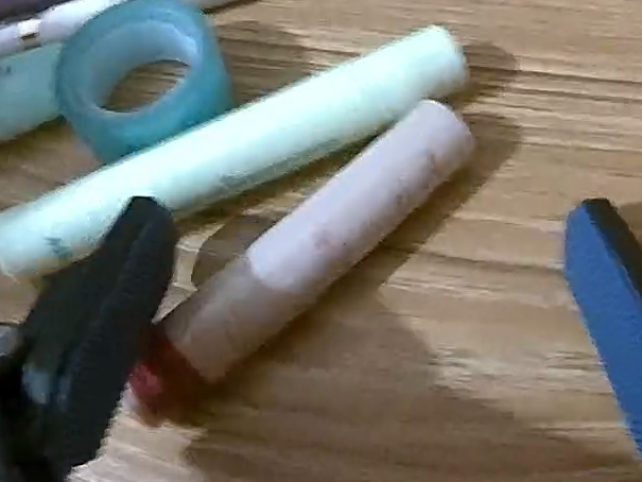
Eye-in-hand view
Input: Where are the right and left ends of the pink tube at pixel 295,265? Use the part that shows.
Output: 458,116 and 128,404
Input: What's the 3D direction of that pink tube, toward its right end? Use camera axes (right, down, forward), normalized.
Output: (0.73, -0.66, 0.19)
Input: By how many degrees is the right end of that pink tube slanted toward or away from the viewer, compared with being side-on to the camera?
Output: 9 degrees away.
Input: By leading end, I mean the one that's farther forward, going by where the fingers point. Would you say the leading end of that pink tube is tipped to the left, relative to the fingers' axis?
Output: No.
